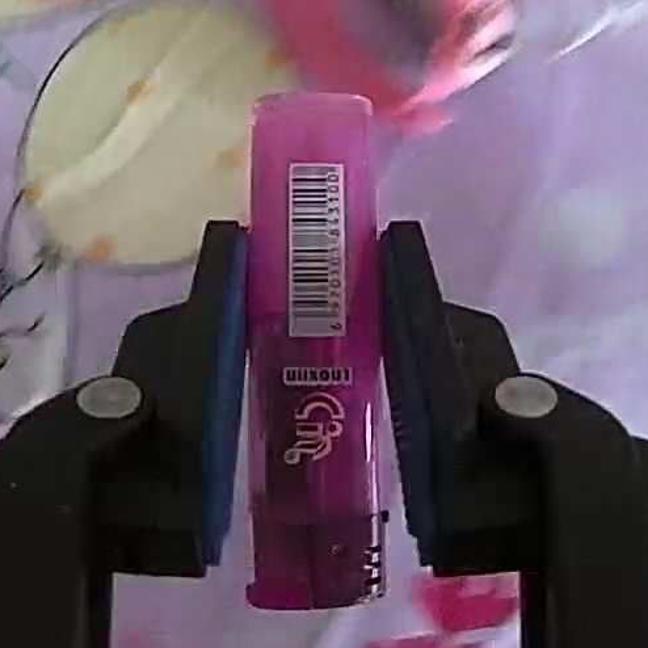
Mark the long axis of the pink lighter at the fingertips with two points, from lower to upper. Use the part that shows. (322, 608) and (305, 92)
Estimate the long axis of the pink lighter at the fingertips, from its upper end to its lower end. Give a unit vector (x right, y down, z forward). x=0.04, y=1.00, z=-0.07
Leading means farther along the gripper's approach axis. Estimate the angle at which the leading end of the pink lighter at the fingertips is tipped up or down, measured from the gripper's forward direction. up by 51°
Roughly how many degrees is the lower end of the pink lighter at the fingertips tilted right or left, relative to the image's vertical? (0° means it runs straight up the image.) right by 2°
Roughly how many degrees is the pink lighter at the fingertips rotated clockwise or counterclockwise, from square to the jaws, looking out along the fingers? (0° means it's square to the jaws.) counterclockwise by 2°
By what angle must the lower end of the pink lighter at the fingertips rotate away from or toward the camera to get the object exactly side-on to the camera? turn it away from the camera by 2°
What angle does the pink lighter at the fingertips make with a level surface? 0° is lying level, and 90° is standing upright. 4°
